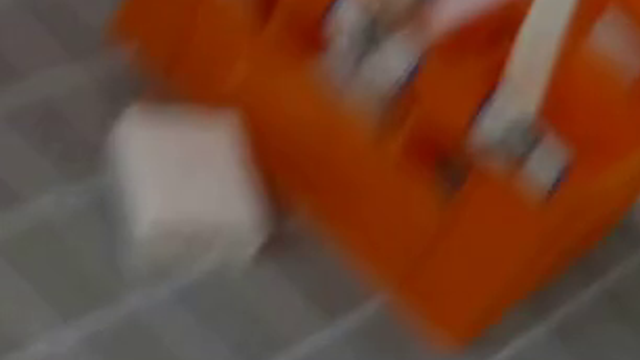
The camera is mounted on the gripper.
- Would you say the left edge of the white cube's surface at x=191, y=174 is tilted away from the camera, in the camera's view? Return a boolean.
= false
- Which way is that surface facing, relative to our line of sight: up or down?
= up
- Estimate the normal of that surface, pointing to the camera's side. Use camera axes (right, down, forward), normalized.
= [0.28, -0.60, -0.75]
